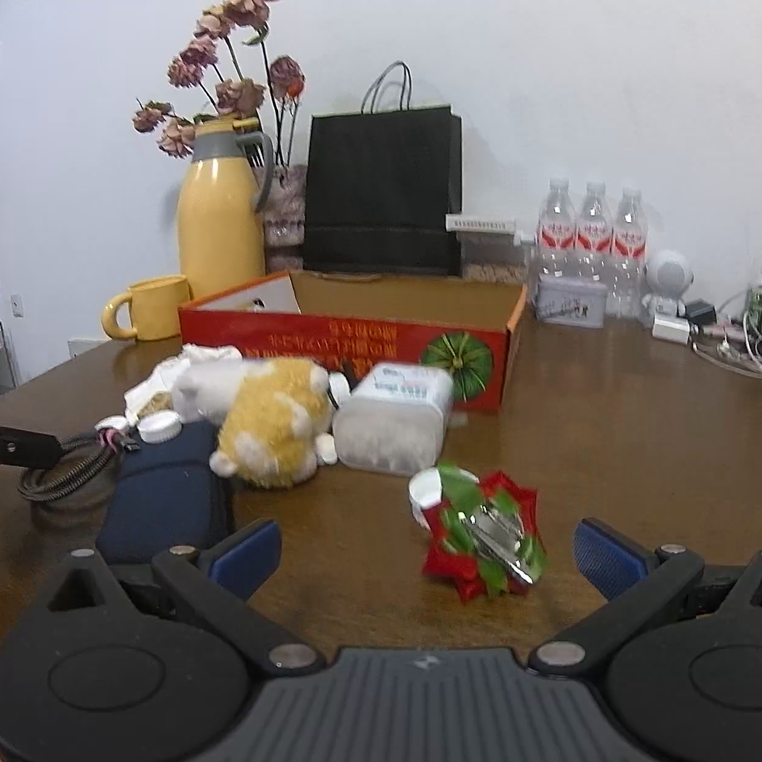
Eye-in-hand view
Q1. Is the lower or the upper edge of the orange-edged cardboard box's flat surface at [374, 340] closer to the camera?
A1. The upper edge

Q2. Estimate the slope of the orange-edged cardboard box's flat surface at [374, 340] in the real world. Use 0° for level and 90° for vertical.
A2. 89 degrees

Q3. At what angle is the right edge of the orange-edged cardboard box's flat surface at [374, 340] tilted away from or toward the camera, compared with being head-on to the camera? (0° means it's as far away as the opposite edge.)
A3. Toward the camera by 22 degrees

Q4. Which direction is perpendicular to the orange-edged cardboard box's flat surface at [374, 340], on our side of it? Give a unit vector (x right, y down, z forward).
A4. x=-0.34, y=0.38, z=-0.86

